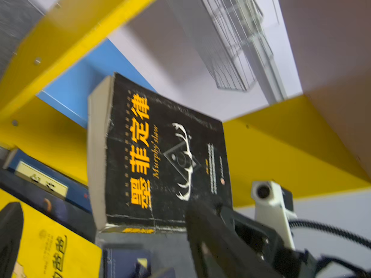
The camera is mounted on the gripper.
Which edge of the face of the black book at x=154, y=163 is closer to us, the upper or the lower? Lower.
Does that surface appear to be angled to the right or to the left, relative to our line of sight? Right.
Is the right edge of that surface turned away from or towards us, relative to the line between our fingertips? Away.
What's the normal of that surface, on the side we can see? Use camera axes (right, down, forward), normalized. [0.80, -0.23, -0.56]
